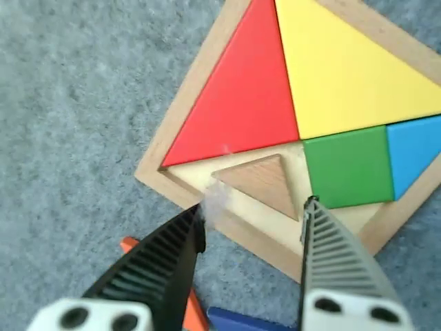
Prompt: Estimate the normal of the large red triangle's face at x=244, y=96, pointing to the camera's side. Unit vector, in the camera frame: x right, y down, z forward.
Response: [-0.17, 0.26, -0.95]

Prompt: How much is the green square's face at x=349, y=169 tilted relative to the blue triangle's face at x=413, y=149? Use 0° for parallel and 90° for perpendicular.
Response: 1 degree.

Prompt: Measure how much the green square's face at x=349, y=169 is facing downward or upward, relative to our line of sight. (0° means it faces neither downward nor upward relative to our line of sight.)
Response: Downward by 17 degrees.

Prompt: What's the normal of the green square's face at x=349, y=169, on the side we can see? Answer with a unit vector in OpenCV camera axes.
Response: [-0.14, 0.27, -0.95]

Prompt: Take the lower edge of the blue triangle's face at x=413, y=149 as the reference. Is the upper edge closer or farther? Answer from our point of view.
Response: Closer.

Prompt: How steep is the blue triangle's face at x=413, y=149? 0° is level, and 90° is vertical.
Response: 2 degrees.

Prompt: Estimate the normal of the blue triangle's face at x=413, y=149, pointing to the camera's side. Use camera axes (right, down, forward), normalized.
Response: [-0.15, 0.28, -0.95]

